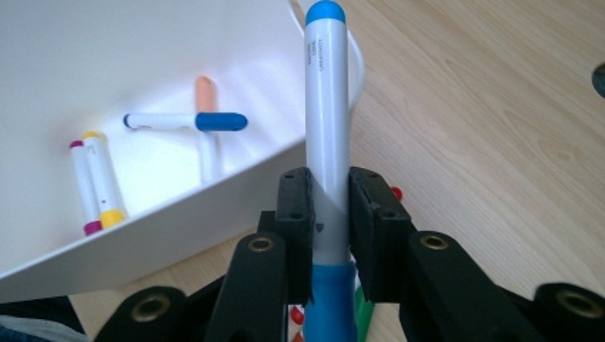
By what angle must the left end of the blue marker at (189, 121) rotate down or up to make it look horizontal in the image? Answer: 0 deg
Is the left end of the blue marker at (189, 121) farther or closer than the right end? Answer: farther
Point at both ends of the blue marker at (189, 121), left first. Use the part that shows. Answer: (123, 121) and (247, 121)
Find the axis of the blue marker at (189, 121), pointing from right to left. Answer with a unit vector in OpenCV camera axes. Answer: [-0.93, -0.06, 0.36]
